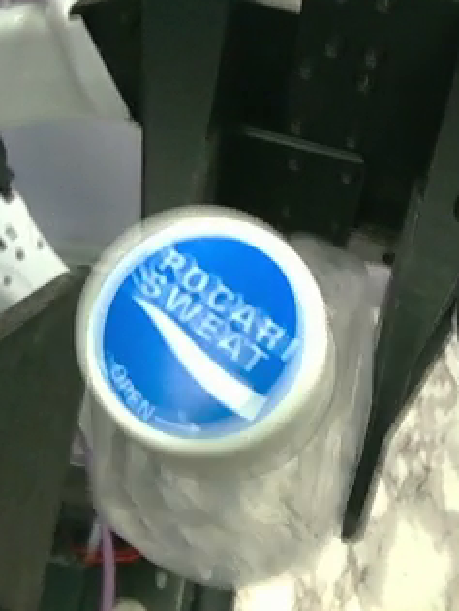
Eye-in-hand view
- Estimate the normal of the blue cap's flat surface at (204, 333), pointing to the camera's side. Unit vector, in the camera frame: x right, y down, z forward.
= (-0.08, -0.08, -0.99)
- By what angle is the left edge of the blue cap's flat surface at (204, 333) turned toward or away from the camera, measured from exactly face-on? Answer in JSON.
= {"direction": "away", "degrees": 7}
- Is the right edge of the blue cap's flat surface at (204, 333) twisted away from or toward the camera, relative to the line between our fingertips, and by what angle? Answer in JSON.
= {"direction": "away", "degrees": 2}
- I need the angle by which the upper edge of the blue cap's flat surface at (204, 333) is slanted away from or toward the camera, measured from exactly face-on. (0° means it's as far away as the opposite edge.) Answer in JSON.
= {"direction": "away", "degrees": 2}
